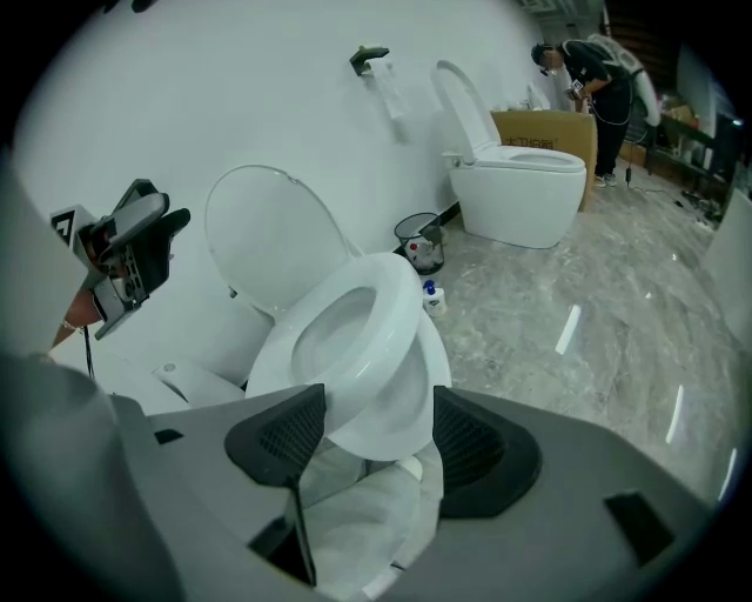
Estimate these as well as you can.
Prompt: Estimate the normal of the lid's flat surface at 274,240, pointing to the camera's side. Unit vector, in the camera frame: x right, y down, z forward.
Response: [0.40, 0.33, -0.85]

